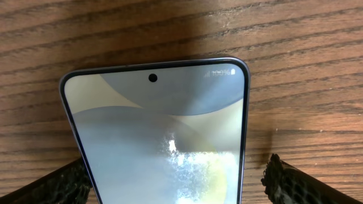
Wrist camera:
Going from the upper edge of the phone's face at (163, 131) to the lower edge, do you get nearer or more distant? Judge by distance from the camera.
more distant
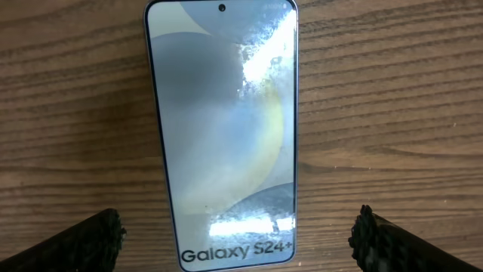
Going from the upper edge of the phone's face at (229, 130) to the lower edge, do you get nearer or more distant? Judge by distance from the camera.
more distant
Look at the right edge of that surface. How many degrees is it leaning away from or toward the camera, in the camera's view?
away from the camera by 3 degrees
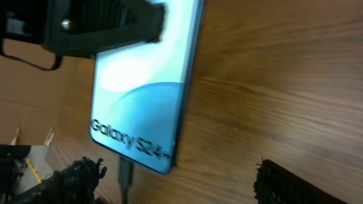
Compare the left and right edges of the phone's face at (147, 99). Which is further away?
the left edge
